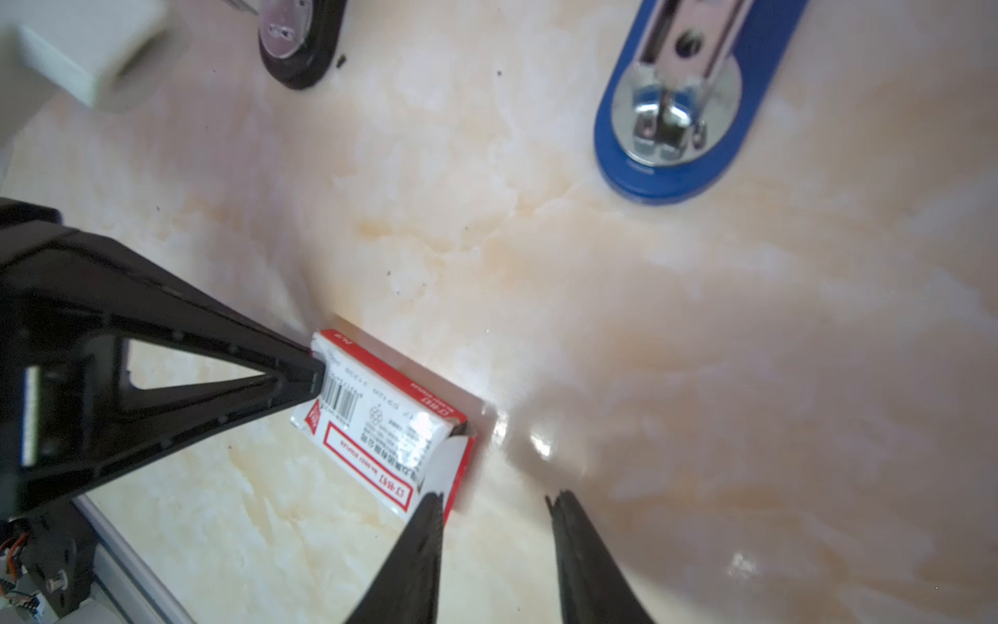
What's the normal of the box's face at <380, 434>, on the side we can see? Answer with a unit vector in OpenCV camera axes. x=-0.40, y=0.04, z=-0.91
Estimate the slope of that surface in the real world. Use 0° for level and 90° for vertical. 2°
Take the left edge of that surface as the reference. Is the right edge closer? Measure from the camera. Yes
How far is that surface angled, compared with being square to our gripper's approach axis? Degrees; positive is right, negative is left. -27
